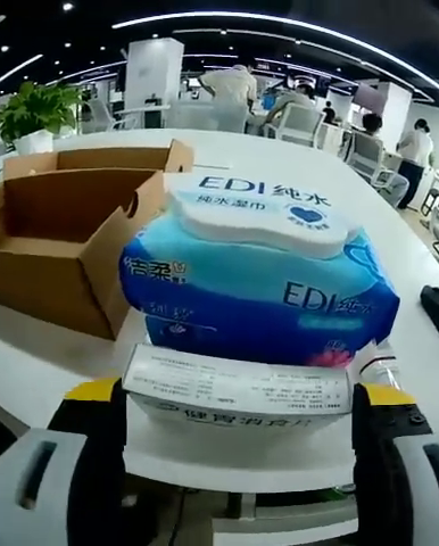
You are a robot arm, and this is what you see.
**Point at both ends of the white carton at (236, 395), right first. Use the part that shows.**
(351, 396) and (123, 376)

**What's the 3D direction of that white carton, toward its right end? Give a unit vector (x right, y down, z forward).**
[0.99, 0.11, -0.06]

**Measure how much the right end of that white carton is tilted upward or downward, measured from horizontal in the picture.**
5 degrees downward

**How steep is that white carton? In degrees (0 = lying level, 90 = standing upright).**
2 degrees

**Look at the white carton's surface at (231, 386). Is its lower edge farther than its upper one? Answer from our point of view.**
No

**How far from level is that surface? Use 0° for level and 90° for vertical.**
1 degree

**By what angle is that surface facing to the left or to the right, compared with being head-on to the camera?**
6 degrees to the right

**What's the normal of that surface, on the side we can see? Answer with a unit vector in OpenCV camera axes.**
[0.06, -0.72, -0.69]

